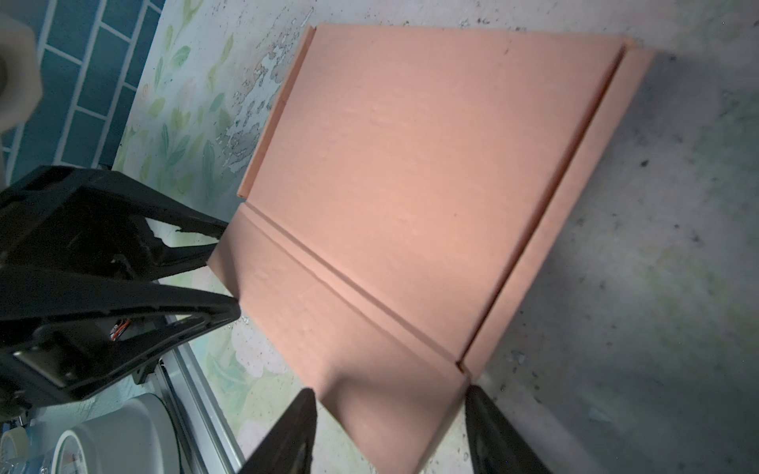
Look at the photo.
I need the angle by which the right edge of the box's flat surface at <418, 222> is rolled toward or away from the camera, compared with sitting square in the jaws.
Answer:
30 degrees toward the camera.
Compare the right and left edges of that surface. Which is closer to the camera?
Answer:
The right edge.
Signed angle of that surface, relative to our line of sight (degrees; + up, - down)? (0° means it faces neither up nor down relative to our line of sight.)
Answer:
16
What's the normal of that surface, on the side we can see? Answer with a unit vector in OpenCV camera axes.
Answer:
(-0.50, -0.20, -0.84)
